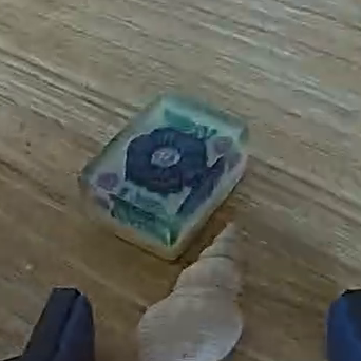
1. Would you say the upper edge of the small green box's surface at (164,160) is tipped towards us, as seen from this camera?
No
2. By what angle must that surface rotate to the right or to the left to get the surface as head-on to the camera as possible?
Turn it 3° to the right
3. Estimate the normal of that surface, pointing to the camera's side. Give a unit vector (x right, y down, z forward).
[-0.02, -0.62, -0.79]
